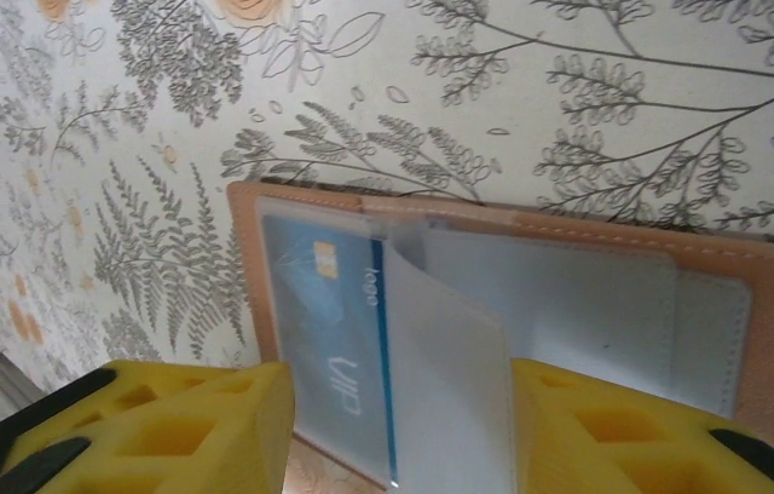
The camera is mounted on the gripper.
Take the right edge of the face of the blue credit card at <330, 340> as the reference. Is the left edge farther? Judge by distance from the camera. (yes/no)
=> yes
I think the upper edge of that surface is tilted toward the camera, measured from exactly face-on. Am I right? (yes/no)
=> yes
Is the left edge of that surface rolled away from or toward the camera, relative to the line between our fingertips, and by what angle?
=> away by 37°
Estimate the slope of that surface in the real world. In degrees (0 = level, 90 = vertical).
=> 3°
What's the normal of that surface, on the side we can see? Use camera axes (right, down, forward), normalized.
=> x=-0.61, y=0.35, z=-0.71
